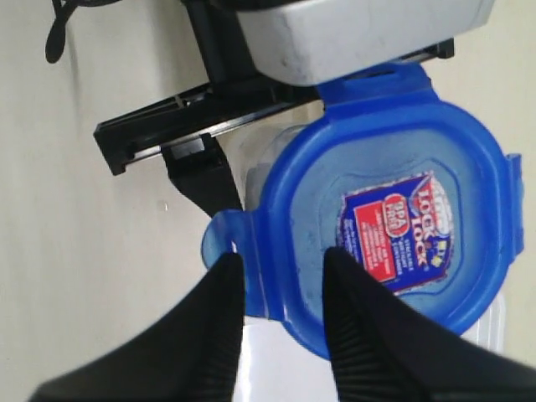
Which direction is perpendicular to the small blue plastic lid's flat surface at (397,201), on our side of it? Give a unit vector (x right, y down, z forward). x=0.24, y=0.19, z=-0.95
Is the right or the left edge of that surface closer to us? The left edge
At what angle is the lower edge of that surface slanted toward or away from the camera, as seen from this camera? 13° away from the camera
